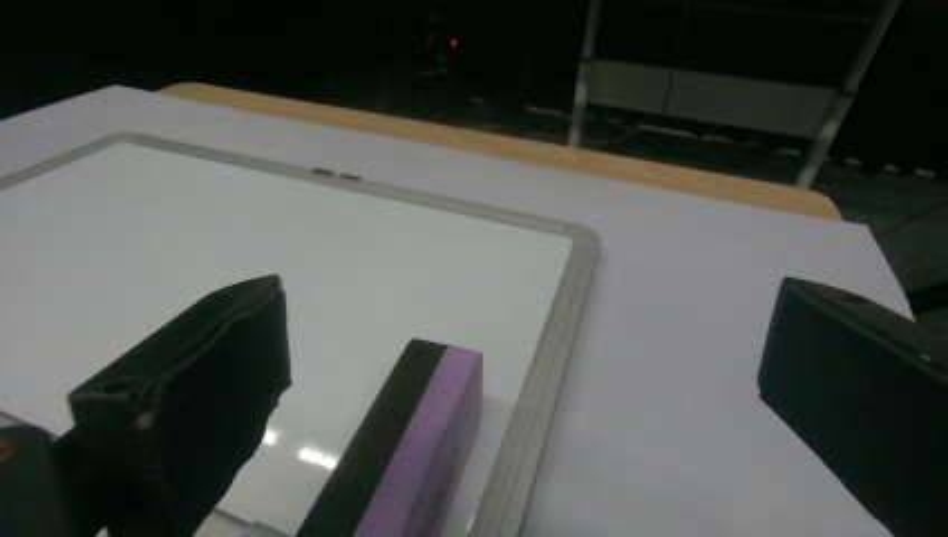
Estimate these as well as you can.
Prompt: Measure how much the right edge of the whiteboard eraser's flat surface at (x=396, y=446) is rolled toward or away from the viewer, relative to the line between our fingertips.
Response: 1° away

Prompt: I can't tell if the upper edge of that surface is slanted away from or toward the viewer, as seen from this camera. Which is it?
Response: Away

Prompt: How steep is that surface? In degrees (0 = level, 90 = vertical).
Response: 2°

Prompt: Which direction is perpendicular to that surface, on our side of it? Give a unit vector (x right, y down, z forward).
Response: (0.02, -0.79, -0.62)

